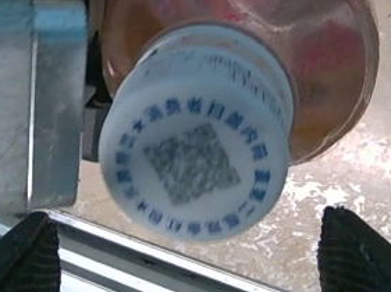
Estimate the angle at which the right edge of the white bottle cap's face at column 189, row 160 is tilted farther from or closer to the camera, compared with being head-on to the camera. 4° closer.
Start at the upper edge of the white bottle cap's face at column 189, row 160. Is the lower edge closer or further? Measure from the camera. Further.
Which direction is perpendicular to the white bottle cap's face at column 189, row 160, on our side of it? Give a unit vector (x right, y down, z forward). x=-0.06, y=0.48, z=-0.87
